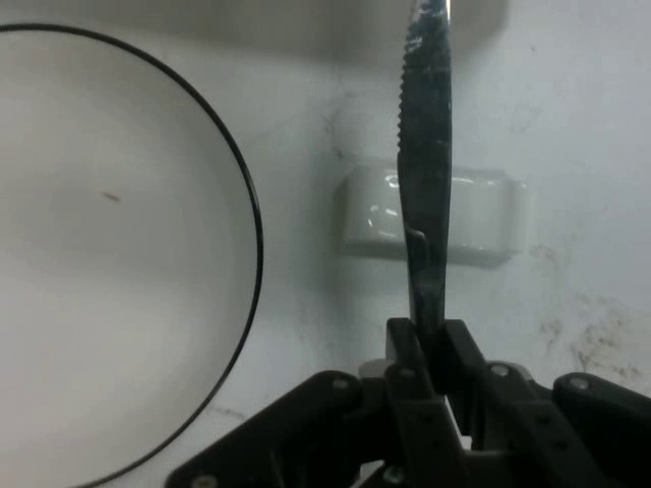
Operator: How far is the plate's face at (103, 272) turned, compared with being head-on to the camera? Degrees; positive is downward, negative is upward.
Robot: -3
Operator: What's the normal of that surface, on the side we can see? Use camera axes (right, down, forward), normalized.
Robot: x=0.01, y=-0.09, z=-1.00
